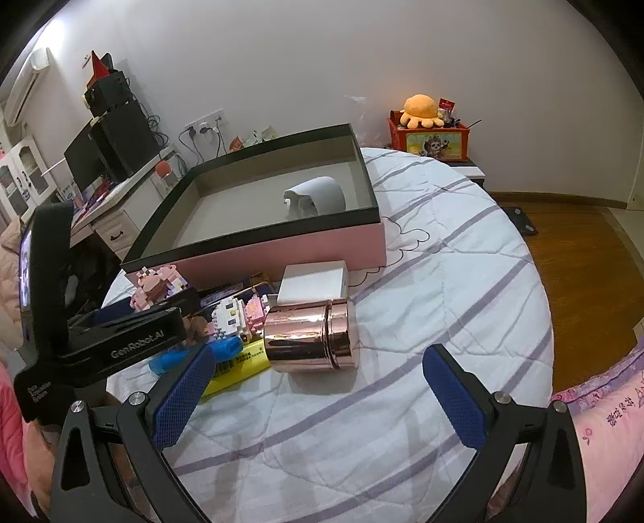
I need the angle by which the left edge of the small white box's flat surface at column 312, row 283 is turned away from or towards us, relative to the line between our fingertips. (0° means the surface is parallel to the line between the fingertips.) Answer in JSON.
{"direction": "away", "degrees": 16}

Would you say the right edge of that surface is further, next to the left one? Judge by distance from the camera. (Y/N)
N

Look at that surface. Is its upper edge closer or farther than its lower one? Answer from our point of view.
Farther.

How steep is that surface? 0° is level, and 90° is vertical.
2°.

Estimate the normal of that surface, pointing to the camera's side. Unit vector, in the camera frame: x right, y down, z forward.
(-0.25, -0.67, -0.70)

